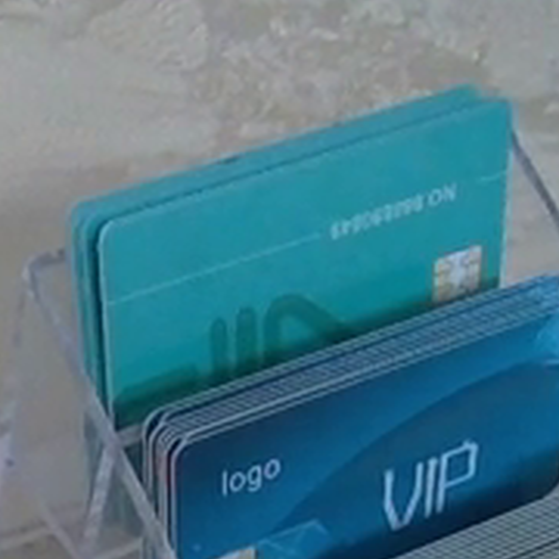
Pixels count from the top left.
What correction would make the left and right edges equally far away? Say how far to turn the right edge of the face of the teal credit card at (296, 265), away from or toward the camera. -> Turn it toward the camera by 43 degrees
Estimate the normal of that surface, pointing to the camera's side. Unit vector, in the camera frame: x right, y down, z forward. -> [0.68, 0.08, -0.73]
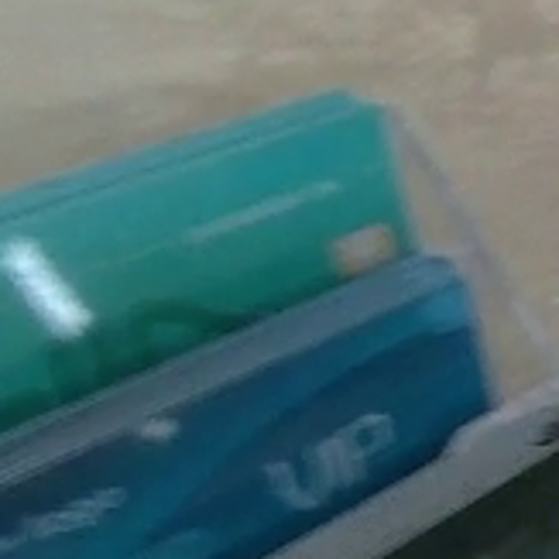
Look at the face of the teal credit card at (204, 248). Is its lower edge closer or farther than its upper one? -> Farther
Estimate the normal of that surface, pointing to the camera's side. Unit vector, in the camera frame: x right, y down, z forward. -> [0.44, 0.16, -0.88]
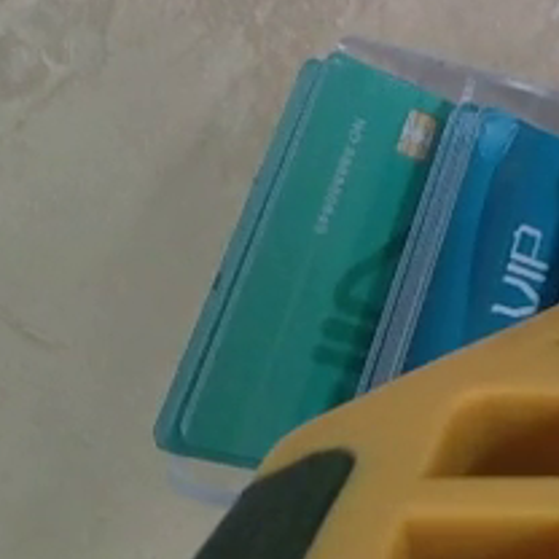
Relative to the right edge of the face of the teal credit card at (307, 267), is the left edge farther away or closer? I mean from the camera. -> Closer
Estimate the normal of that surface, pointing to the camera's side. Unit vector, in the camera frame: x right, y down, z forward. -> [0.32, 0.06, -0.95]
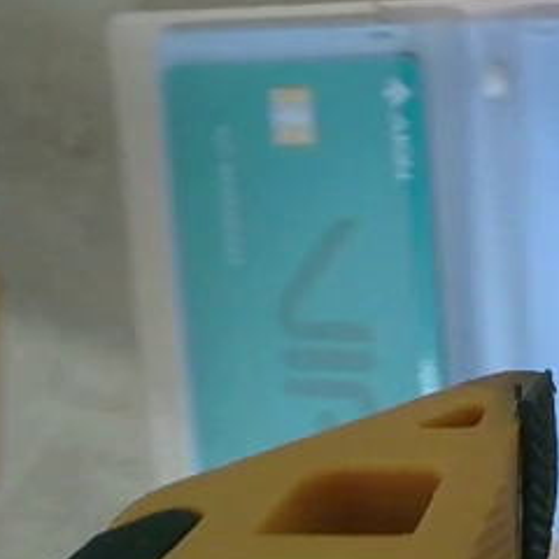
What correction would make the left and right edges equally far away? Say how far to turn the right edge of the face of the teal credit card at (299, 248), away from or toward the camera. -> Turn it away from the camera by 37 degrees
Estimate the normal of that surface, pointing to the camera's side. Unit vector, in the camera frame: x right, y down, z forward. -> [-0.59, 0.31, -0.75]
